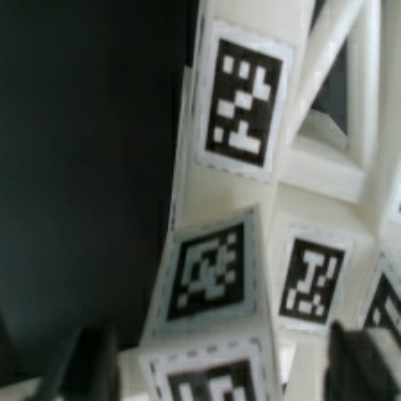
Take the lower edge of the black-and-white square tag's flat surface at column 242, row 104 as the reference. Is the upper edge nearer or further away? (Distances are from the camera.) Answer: Nearer
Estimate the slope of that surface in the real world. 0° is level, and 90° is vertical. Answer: 1°
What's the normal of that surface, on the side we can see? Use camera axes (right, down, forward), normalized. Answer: [0.06, 0.46, -0.89]
